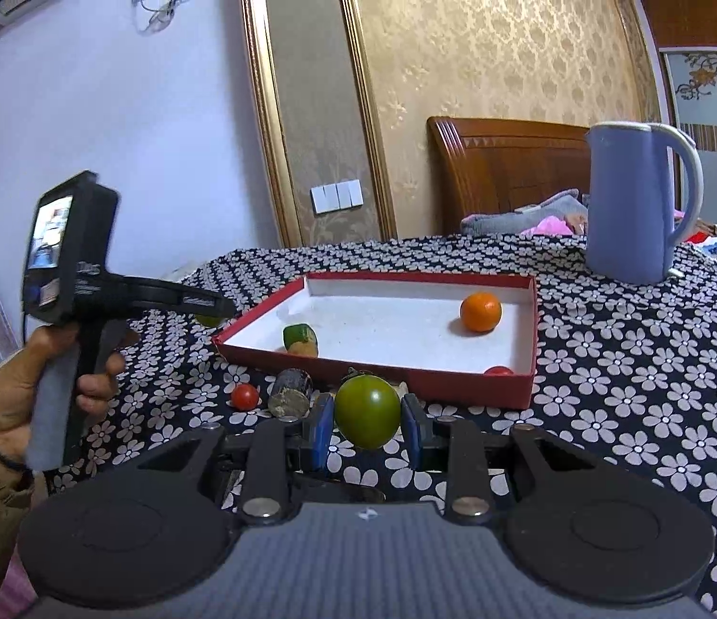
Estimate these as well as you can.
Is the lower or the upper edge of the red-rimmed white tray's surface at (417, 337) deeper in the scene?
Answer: Upper.
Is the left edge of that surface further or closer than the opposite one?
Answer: Further.
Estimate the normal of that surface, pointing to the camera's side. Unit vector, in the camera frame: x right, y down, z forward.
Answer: [-0.18, -0.88, -0.43]
